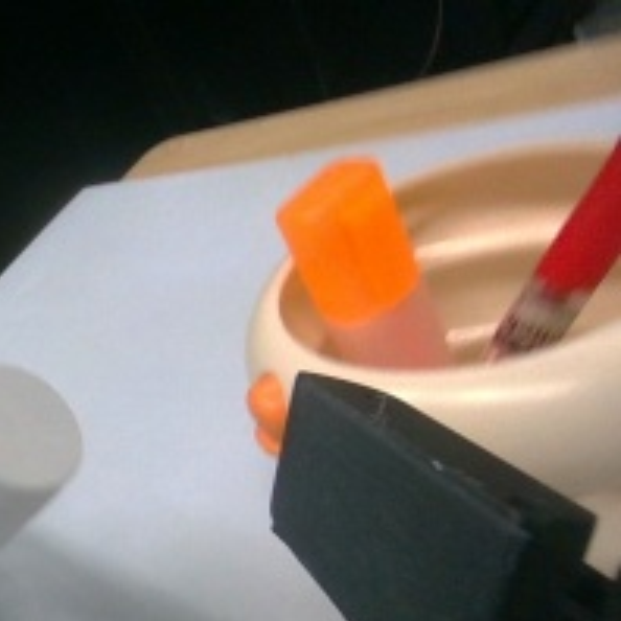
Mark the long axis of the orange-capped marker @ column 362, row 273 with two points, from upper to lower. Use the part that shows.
column 314, row 174 and column 410, row 376
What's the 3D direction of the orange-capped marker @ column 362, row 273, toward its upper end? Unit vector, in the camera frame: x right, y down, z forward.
(-0.38, -0.78, -0.50)
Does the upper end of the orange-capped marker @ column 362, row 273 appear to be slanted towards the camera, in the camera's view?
Yes
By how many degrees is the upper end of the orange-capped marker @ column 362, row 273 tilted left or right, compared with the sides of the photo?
Left by 25°
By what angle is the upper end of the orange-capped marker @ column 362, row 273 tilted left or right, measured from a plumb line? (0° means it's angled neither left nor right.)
Left by 3°
